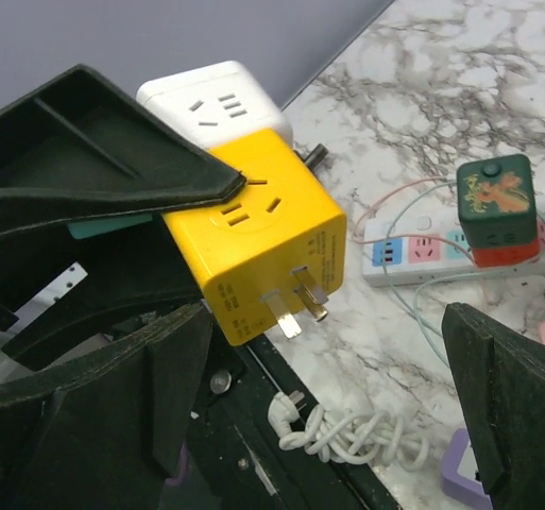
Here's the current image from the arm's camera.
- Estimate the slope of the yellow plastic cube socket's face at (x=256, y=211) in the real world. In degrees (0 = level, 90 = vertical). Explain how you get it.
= Normal (right, down, forward): x=-0.09, y=-0.55, z=-0.83
Up: x=-0.52, y=-0.45, z=-0.72
Result: 26°
